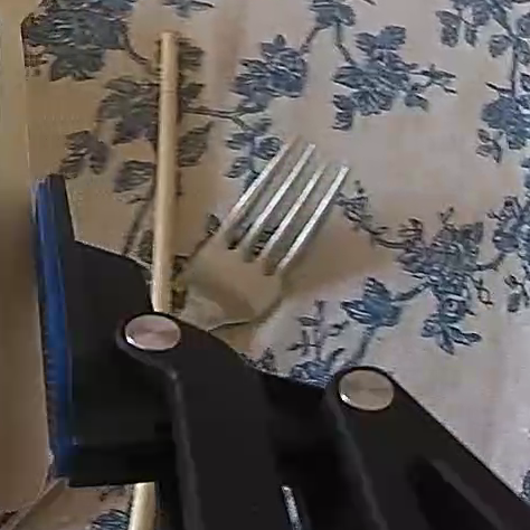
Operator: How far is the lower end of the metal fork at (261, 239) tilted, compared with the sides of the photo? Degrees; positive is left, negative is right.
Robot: 34
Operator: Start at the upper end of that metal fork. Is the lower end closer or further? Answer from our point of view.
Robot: closer
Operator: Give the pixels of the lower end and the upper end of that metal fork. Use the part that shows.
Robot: (198, 328) and (319, 147)
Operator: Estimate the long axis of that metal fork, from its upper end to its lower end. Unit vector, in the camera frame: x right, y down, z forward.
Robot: [-0.48, 0.75, -0.46]
